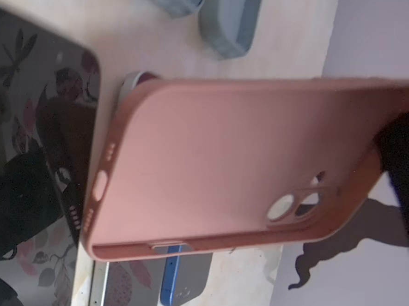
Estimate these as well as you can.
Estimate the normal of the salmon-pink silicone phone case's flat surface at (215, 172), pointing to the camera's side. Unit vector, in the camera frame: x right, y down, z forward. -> [0.65, 0.46, -0.60]
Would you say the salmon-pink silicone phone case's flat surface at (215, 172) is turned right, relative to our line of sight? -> yep
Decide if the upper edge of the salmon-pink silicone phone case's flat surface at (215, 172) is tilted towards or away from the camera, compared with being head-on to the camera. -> towards
